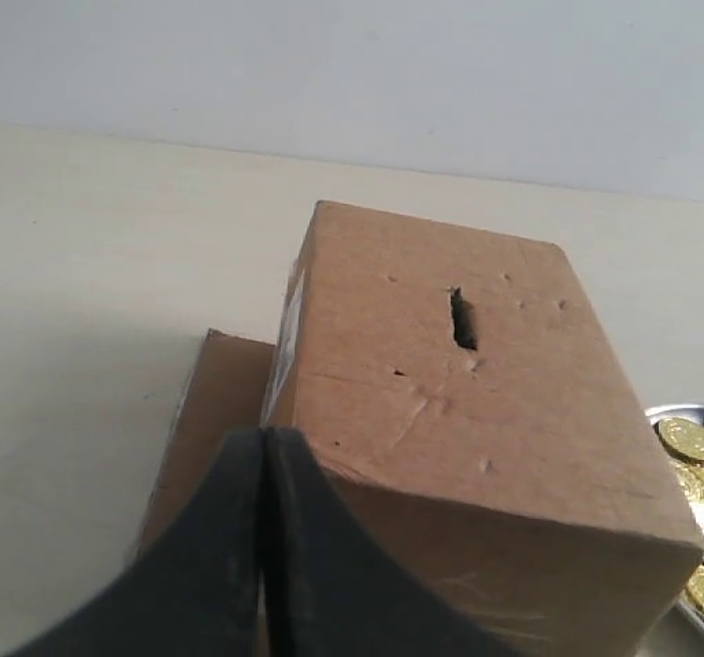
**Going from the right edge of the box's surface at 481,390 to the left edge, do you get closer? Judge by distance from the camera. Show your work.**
Normal (right, down, forward): (0.21, -0.78, -0.59)
Result: Yes

